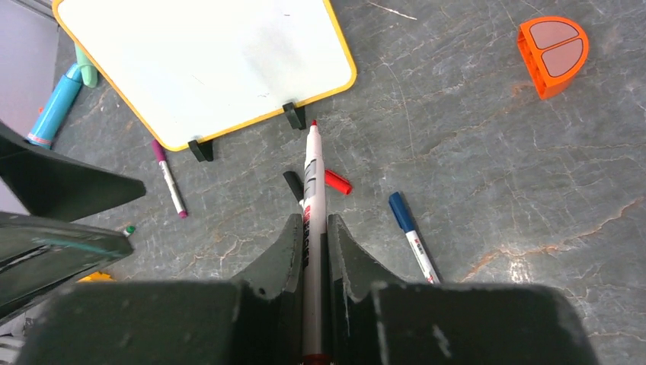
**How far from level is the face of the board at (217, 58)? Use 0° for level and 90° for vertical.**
49 degrees

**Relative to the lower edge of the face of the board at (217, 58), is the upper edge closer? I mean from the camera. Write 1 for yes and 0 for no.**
1

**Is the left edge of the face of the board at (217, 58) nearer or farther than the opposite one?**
farther

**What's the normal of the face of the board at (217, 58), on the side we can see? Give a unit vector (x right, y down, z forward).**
[-0.15, 0.62, -0.77]

